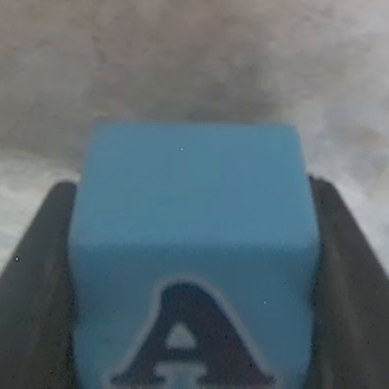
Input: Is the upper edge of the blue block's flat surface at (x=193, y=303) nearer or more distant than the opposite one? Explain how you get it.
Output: Normal (right, down, forward): (-0.03, 0.67, -0.74)
Result: Nearer
